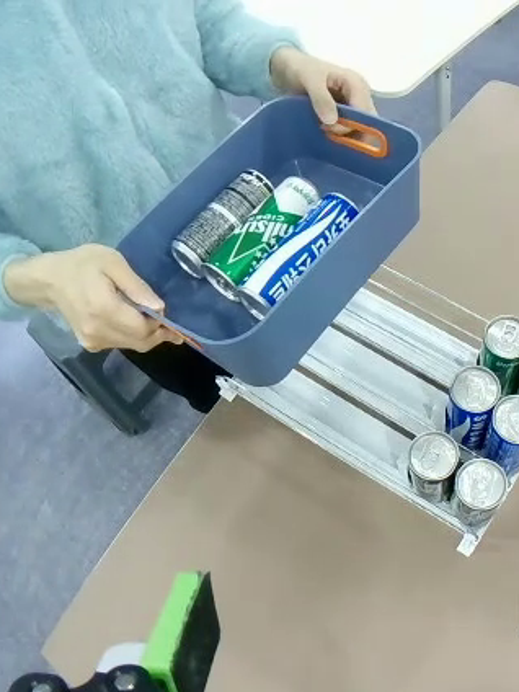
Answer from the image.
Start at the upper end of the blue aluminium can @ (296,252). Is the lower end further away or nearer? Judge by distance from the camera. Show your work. Ends: lower (245,307); upper (348,198)
Axis, upper to lower (right, down, forward): x=-0.63, y=0.73, z=-0.25
Result: nearer
